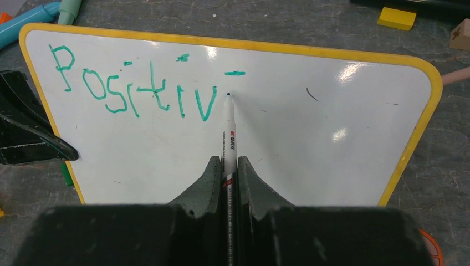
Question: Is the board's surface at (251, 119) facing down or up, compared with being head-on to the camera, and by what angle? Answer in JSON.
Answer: {"direction": "down", "degrees": 24}

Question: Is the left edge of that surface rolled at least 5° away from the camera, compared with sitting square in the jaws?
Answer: yes

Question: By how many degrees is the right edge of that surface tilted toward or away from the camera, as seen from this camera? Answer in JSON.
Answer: {"direction": "toward", "degrees": 12}

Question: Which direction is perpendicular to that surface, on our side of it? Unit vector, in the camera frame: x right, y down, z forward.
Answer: x=-0.25, y=0.45, z=-0.86

